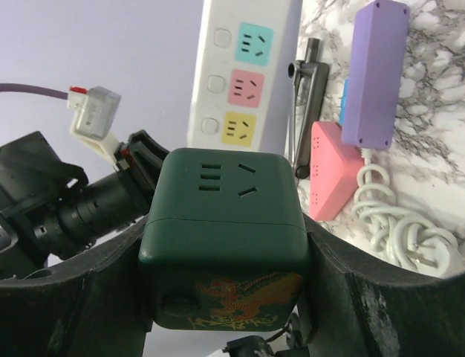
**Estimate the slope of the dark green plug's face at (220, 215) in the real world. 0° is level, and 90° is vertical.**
82°

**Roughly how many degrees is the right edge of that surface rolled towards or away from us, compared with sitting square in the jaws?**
5° away

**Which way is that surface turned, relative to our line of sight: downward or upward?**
up

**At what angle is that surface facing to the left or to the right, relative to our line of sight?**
3° right

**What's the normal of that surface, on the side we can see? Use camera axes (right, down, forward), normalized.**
x=0.07, y=-0.74, z=-0.67

